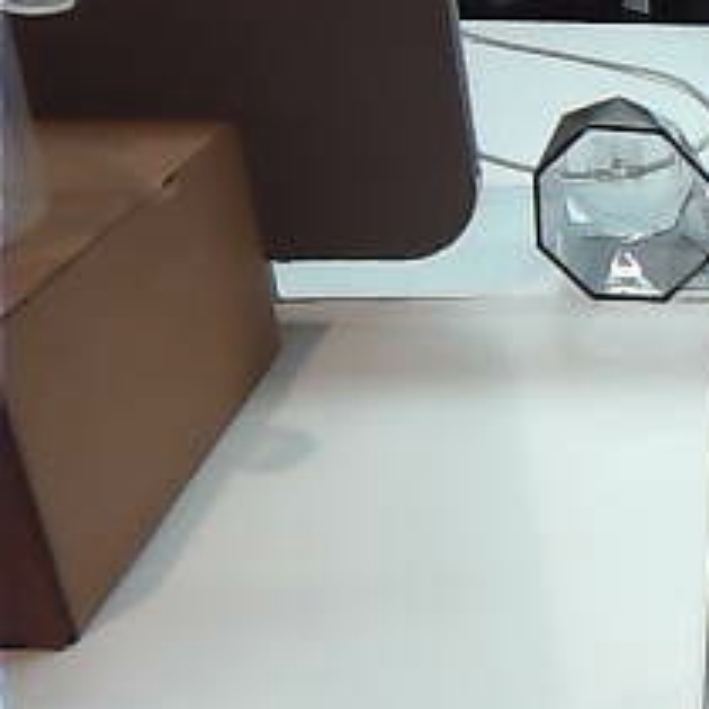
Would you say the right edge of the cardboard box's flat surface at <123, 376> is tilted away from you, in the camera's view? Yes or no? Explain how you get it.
Normal (right, down, forward): (0.97, -0.06, -0.23)
Result: Yes
